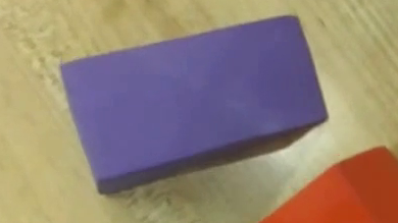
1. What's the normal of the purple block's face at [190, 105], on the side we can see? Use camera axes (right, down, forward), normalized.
x=0.04, y=-0.24, z=-0.97
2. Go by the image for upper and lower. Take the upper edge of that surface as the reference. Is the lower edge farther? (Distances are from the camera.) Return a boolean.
false
